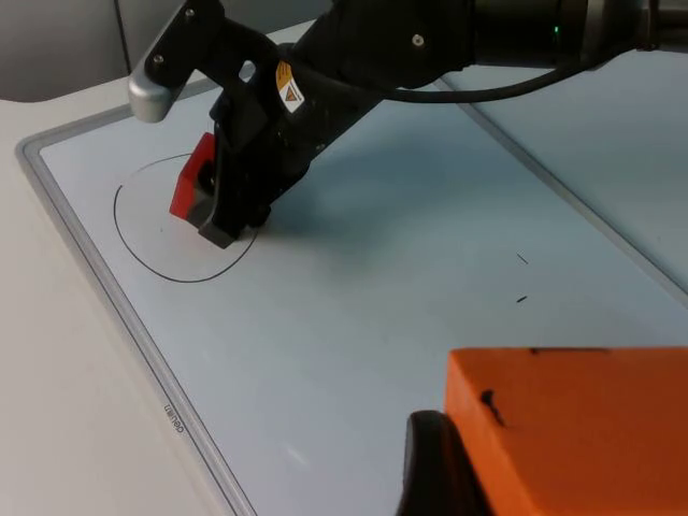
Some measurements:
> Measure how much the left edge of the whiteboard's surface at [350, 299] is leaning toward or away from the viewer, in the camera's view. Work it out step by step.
Normal (right, down, forward): [0.09, -0.62, -0.78]
Result: 7 deg toward the viewer
